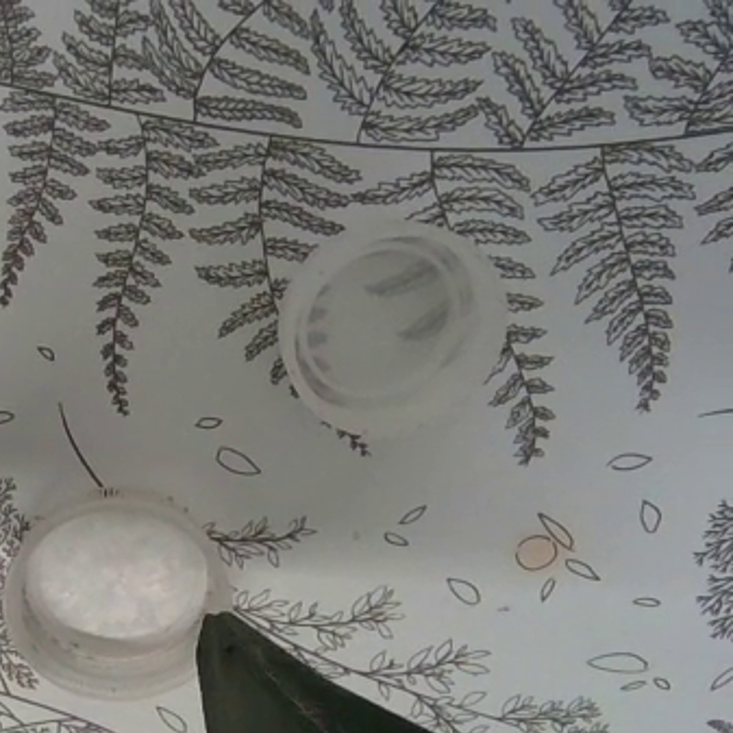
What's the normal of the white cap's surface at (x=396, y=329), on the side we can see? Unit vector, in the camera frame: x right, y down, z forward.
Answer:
[0.26, 0.28, -0.92]
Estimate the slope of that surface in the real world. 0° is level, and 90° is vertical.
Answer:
0 degrees
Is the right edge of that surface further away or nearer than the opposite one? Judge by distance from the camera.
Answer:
further away
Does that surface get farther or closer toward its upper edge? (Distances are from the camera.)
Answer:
closer
